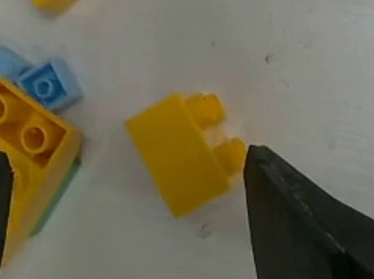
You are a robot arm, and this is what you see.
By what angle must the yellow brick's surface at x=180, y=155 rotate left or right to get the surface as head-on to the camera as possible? Turn it 11° right.
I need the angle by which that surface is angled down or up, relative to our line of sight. 5° down.
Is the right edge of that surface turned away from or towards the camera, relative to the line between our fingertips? Towards the camera.
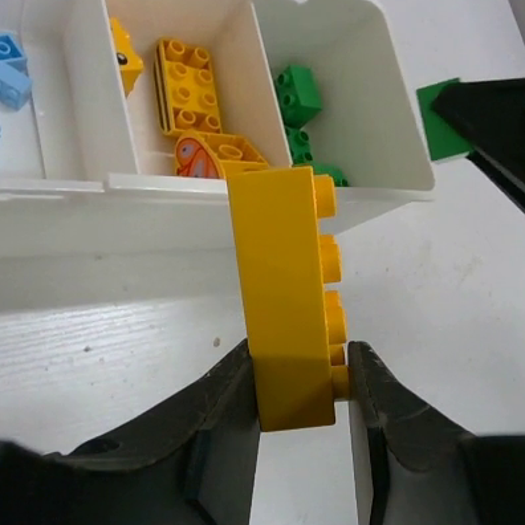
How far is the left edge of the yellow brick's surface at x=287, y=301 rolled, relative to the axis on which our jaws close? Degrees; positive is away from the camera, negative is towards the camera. -1
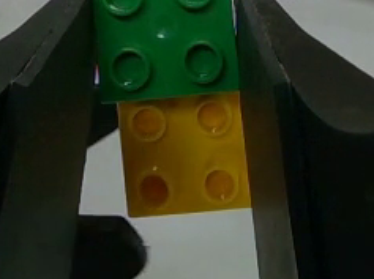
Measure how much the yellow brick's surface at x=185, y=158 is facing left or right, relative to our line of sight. 2° left.
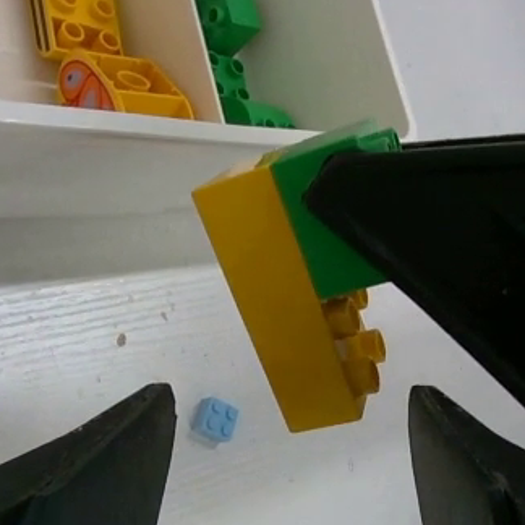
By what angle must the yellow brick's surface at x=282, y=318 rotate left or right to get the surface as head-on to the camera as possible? Turn it 16° right.
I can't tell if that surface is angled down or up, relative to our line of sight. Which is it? Down.
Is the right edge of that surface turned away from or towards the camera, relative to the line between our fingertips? Towards the camera.
